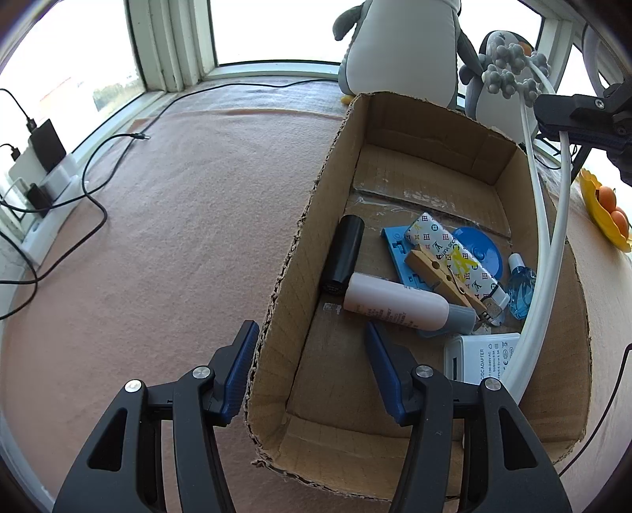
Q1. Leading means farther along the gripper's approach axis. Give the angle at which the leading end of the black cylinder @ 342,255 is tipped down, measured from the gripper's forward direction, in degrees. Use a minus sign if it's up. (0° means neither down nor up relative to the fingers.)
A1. -43

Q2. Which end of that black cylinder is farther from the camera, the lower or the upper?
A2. Upper.

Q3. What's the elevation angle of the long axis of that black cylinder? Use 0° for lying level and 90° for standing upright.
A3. 2°.

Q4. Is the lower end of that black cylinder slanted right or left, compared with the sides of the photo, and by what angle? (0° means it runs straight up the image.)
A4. Left by 17°.

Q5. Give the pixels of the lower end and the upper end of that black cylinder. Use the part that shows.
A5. 329,296 and 354,214

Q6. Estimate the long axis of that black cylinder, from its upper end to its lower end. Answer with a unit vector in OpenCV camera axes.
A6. x=-0.29, y=0.79, z=-0.54

